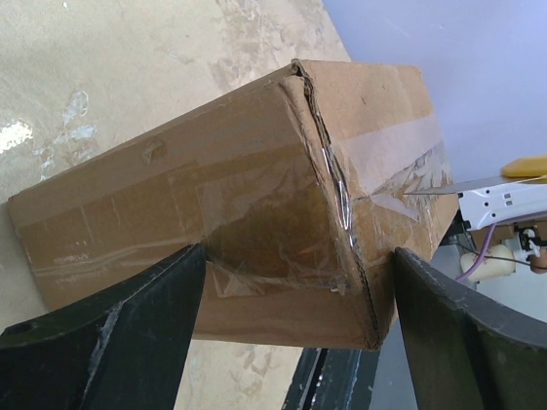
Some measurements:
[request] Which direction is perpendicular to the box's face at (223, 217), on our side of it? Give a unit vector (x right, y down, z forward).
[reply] (-0.60, 0.27, -0.76)
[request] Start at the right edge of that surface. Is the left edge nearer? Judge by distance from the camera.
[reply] Nope.
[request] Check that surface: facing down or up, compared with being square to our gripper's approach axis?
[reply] Up.
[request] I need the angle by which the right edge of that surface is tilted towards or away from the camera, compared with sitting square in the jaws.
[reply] 31 deg towards.
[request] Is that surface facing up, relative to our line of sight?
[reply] Nope.
